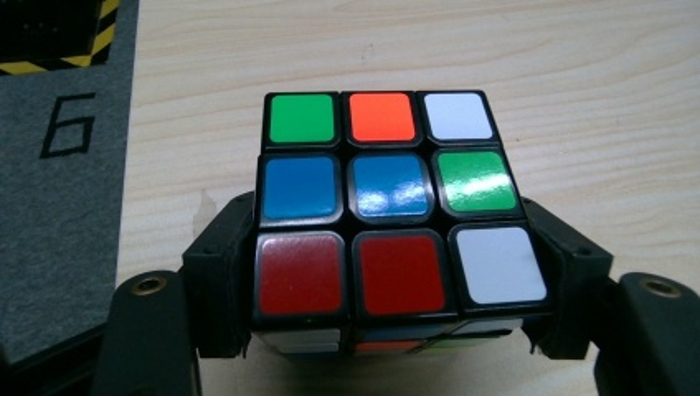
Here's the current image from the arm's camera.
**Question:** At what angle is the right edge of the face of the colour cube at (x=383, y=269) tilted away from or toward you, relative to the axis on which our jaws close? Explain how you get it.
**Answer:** Normal (right, down, forward): (0.05, -0.48, -0.88)
Line between the fingertips: (1.00, 0.00, 0.00)
Result: away from me by 3°

